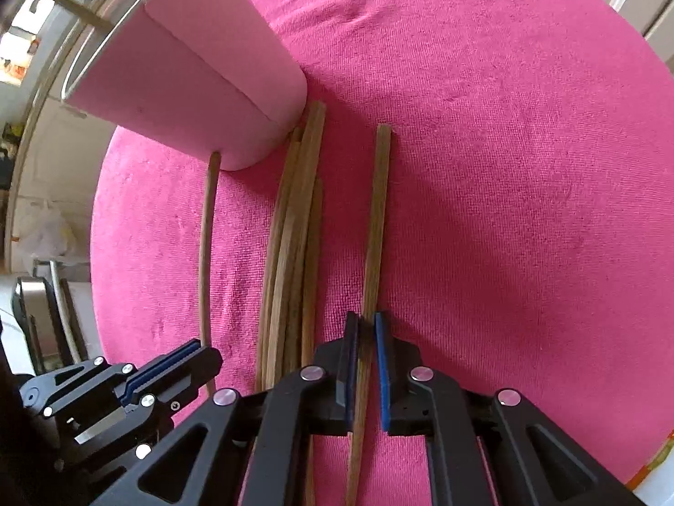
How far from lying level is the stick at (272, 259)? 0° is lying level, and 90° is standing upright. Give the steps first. Ends: upper (298, 127); lower (259, 392)
Axis, lower to upper (right, down, forward): x=0.16, y=-0.99, z=0.00
Up: x=-0.30, y=-0.02, z=-0.95
Result: 2°
